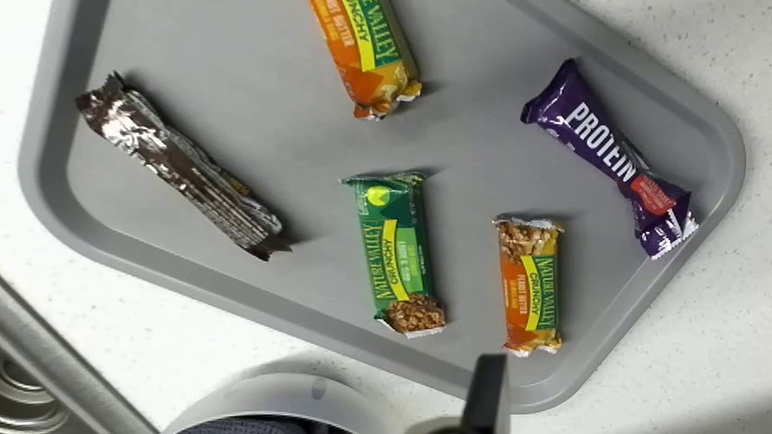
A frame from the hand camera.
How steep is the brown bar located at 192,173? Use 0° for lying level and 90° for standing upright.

0 degrees

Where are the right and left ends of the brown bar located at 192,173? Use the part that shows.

279,247 and 90,87

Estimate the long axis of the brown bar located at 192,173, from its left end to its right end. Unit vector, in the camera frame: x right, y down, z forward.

[0.68, 0.69, 0.27]

